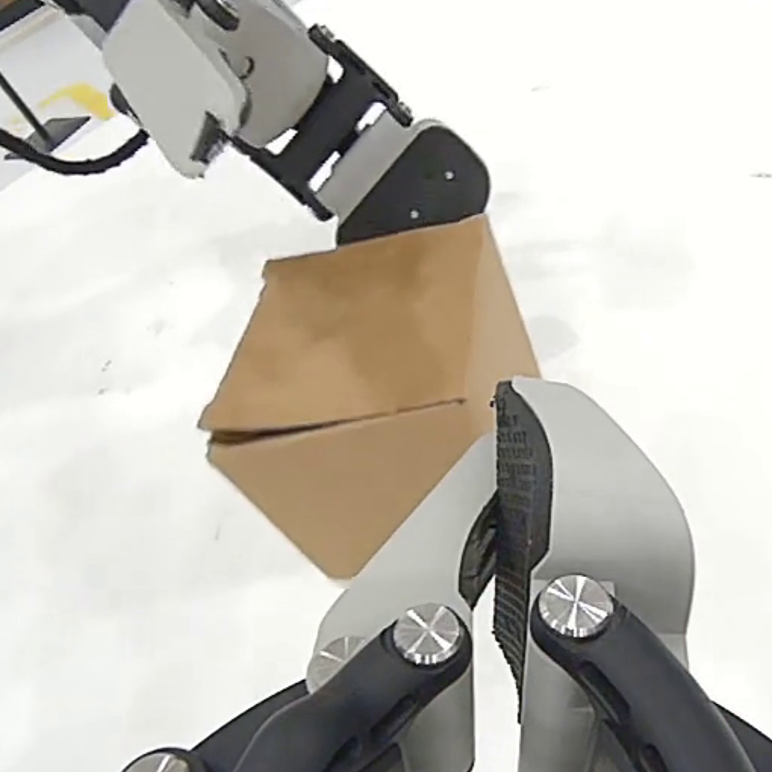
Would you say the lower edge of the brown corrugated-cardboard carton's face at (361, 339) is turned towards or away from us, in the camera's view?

towards

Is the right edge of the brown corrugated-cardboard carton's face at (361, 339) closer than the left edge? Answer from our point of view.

yes

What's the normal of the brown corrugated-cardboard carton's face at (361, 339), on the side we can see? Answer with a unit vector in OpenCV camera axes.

x=-0.38, y=-0.66, z=-0.65

